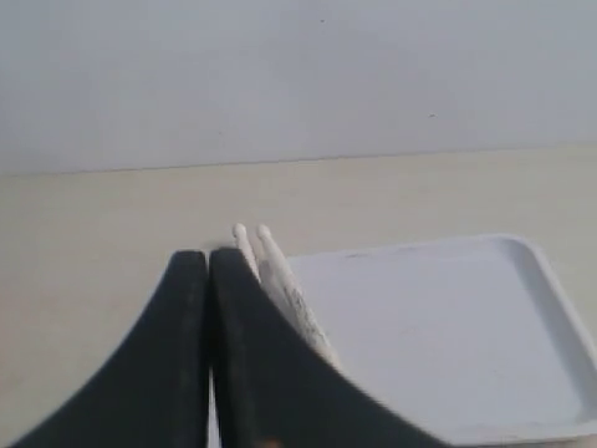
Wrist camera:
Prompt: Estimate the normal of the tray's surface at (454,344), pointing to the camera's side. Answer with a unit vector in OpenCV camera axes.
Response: [-0.19, -0.84, -0.51]

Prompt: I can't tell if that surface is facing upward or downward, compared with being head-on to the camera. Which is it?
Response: Up.

